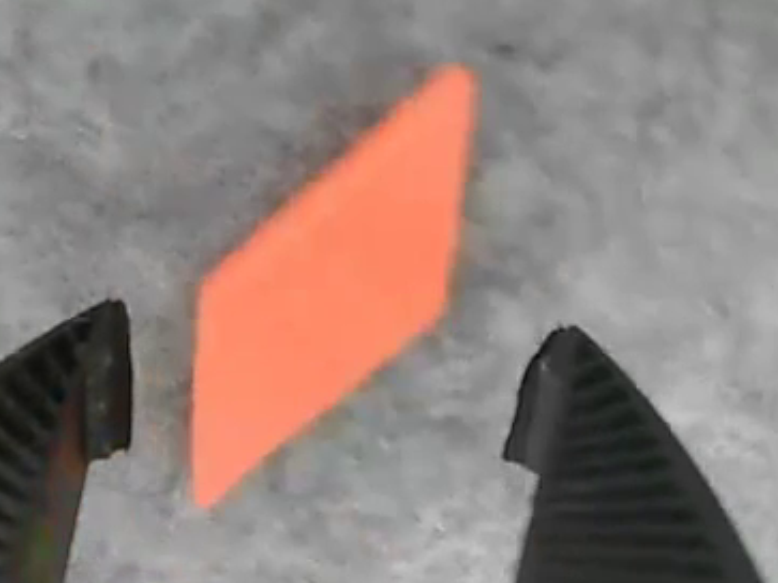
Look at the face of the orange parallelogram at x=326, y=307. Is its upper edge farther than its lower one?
No.

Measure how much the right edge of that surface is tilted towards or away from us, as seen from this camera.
Away from us by 12 degrees.

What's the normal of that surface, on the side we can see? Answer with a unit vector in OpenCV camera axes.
[0.25, 0.40, -0.88]

